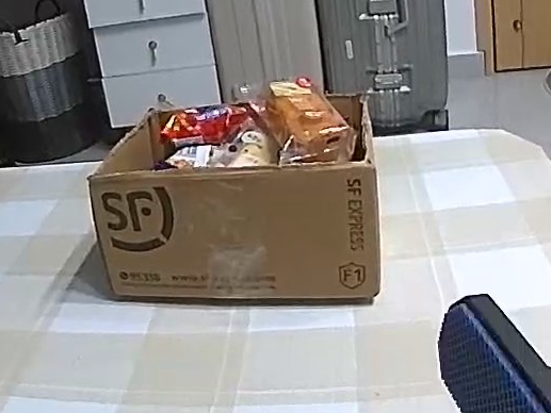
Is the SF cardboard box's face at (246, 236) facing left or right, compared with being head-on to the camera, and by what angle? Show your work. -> Normal (right, down, forward): [-0.12, 0.47, -0.87]
Result: Left by 11 deg.
